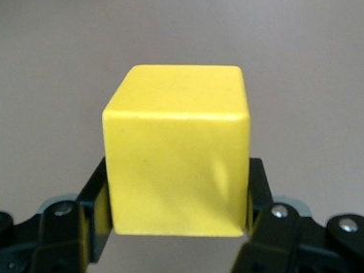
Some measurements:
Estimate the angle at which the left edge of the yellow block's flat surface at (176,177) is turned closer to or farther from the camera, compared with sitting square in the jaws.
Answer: Farther by 3°
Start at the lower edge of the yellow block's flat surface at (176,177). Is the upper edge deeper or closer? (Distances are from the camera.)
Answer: Closer
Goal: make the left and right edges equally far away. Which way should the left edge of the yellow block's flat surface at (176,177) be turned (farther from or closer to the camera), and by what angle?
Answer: Turn it closer to the camera by 8°
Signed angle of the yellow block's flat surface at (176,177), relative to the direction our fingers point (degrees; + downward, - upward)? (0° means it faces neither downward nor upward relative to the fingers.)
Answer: 5
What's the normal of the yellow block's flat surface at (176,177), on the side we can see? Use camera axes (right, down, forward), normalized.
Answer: [-0.12, 0.43, -0.90]
